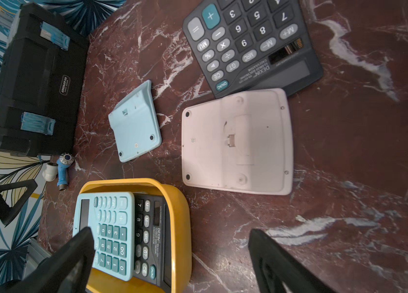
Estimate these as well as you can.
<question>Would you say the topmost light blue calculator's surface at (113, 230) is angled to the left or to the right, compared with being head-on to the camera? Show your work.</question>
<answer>Normal (right, down, forward): x=-0.39, y=-0.17, z=-0.90
Result: To the left.</answer>
